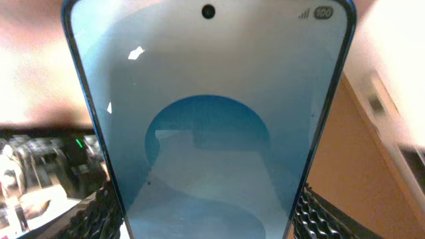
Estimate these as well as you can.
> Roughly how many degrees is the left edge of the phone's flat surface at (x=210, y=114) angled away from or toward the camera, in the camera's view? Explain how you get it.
Normal (right, down, forward): x=-0.01, y=0.47, z=-0.88
Result: 1° away from the camera
